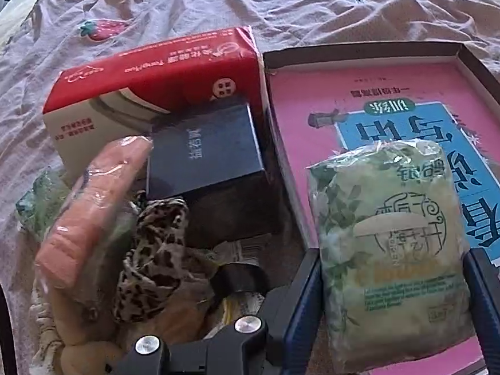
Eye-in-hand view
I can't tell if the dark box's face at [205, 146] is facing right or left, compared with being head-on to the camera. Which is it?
Left
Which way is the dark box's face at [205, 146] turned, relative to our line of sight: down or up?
Up
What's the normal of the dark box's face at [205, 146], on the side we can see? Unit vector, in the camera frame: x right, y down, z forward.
x=-0.20, y=-0.58, z=-0.79
